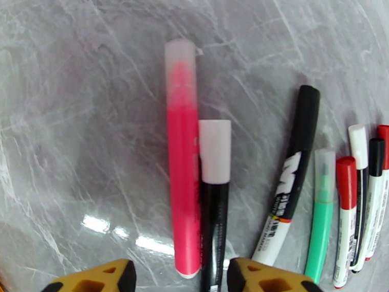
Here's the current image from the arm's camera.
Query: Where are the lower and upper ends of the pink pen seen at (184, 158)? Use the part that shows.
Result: (188, 277) and (179, 39)
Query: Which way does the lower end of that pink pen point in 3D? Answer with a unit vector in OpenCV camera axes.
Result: (0.03, 1.00, 0.06)
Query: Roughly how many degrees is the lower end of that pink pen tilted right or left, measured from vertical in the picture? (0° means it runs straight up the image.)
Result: 2 deg right
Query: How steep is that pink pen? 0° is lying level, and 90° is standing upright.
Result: 4 deg
